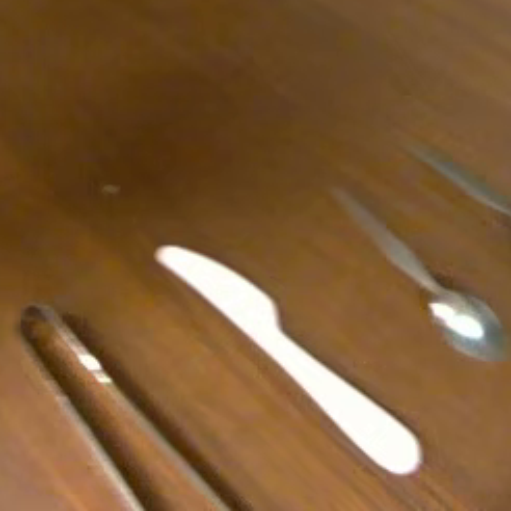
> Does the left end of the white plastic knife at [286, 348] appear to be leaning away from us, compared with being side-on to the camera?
Yes
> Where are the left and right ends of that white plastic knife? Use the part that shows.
[171, 236] and [413, 472]
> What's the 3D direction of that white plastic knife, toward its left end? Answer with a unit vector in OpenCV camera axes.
[-0.69, -0.62, 0.37]
